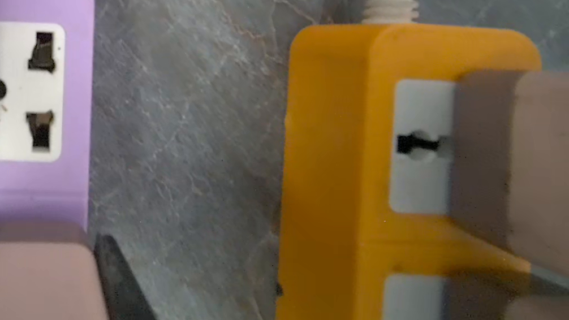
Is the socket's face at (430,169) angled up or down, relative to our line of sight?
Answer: down
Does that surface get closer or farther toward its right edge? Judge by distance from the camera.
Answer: farther
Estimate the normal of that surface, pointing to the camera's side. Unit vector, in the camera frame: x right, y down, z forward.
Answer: (0.55, 0.23, -0.80)
